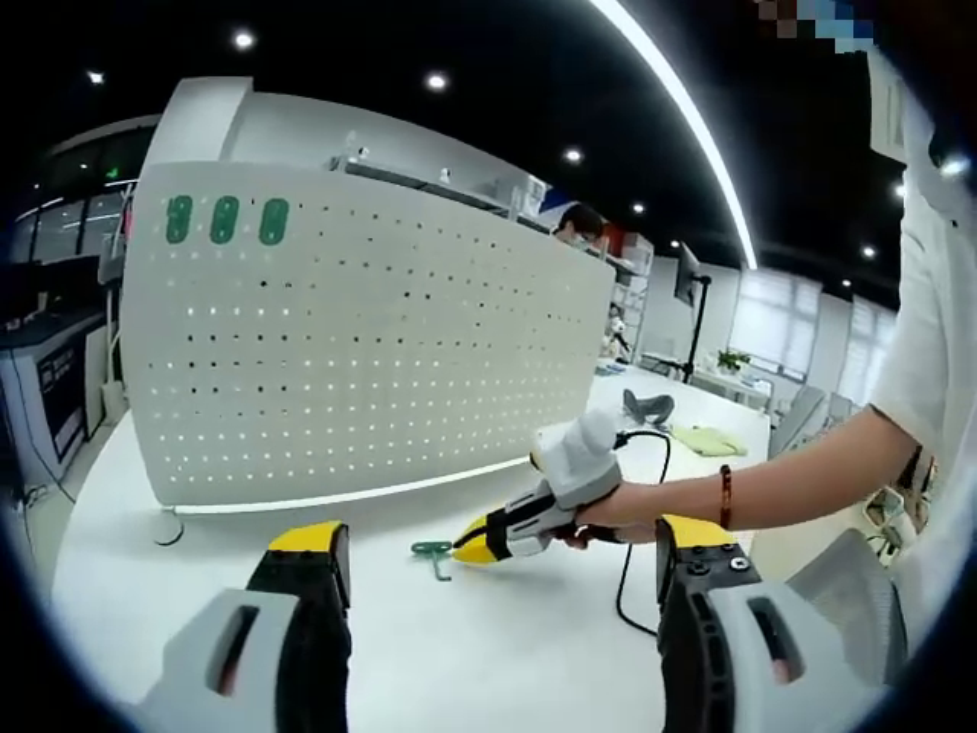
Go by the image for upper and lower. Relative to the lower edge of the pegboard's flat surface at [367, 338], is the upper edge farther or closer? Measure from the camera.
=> closer
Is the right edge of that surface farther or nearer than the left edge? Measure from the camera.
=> farther
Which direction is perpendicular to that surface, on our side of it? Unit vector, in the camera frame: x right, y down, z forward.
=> x=0.60, y=0.28, z=-0.75
